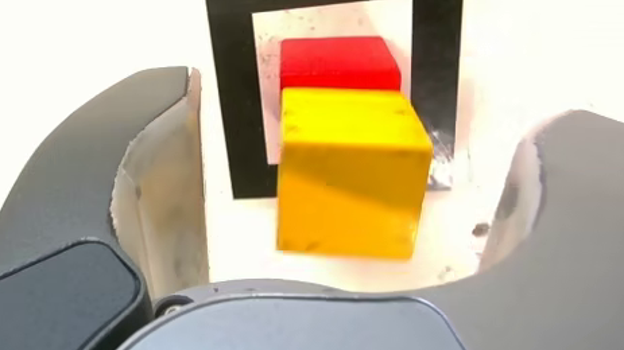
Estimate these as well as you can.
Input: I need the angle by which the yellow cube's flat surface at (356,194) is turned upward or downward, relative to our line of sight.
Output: 32° downward
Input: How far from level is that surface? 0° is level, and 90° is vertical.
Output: 2°
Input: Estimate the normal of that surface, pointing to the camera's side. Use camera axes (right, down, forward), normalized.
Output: [0.02, 0.50, -0.87]
